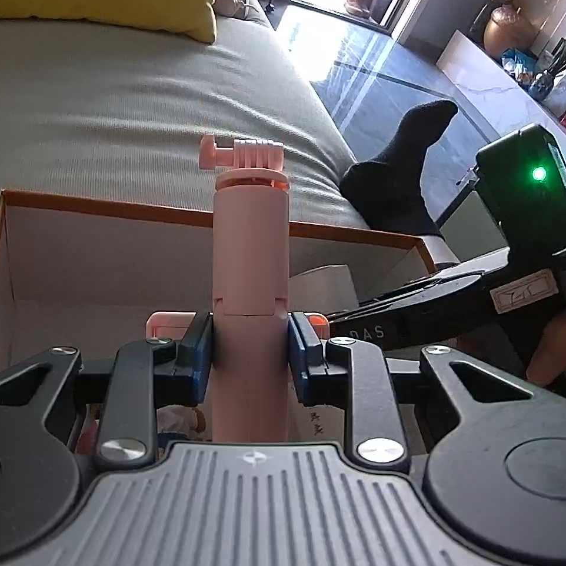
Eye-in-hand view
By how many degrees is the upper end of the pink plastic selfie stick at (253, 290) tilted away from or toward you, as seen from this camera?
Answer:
1° toward
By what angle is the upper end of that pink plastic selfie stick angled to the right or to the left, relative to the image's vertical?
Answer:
1° right
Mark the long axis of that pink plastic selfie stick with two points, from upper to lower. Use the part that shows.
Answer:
(255, 136) and (251, 442)
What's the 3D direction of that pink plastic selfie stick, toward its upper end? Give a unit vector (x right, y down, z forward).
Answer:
x=0.01, y=-1.00, z=0.00
